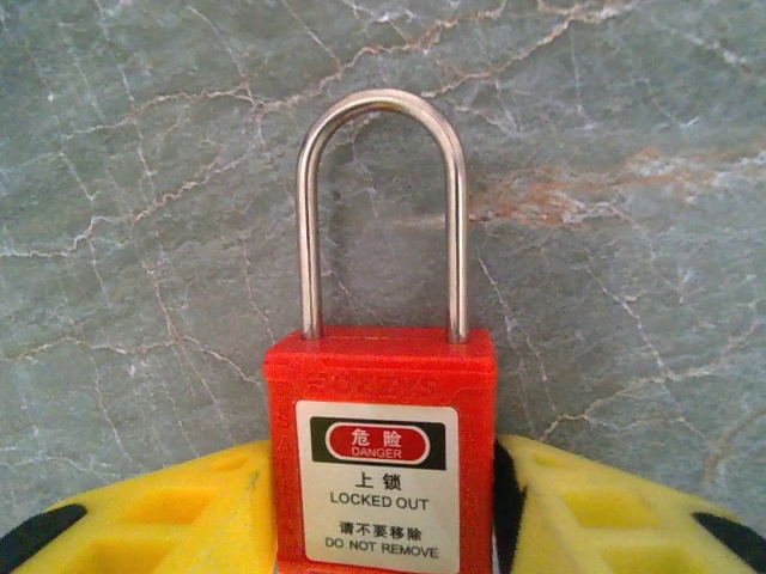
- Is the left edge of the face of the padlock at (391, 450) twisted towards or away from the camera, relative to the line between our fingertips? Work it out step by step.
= Normal (right, down, forward): (-0.19, 0.15, -0.97)
Line between the fingertips: (1.00, -0.02, -0.01)
Result: Away.
